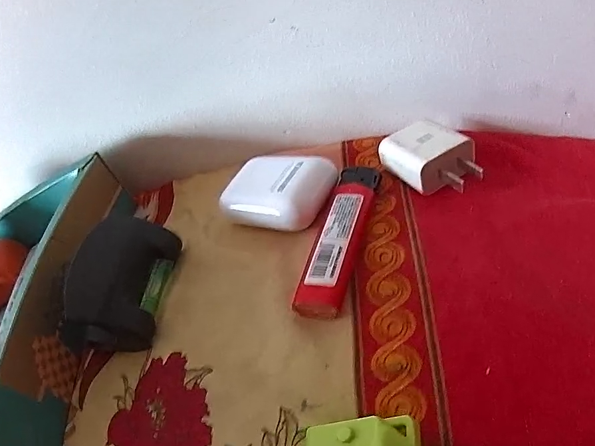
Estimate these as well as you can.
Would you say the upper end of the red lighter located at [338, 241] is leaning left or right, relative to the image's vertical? Right.
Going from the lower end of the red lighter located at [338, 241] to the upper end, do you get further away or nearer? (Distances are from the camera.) Further away.
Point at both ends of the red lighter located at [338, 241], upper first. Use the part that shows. [363, 165] and [314, 319]
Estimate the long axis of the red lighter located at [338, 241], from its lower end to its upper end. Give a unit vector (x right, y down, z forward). (0.28, -0.74, 0.61)
